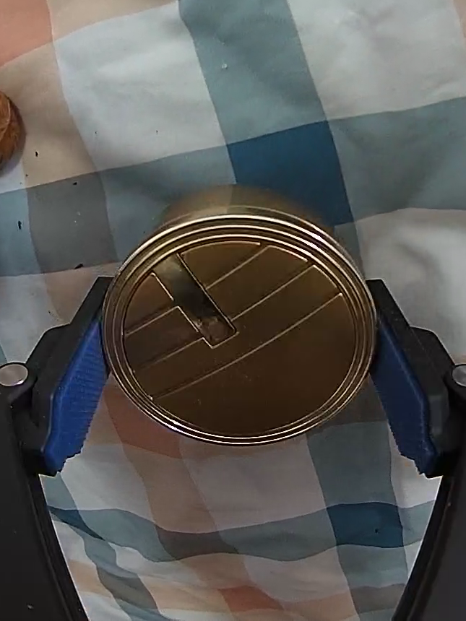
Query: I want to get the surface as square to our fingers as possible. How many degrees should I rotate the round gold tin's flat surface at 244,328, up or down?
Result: turn it down by 9 degrees
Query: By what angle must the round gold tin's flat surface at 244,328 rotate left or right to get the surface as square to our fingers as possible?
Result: turn it right by 3 degrees
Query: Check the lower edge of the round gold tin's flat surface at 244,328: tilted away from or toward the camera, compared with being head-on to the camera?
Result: away
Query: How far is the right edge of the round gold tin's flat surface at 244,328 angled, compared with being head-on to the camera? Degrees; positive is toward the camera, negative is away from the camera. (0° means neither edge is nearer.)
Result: 2
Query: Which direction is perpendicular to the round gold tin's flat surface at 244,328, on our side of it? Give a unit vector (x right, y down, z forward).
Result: x=-0.05, y=0.40, z=-0.92
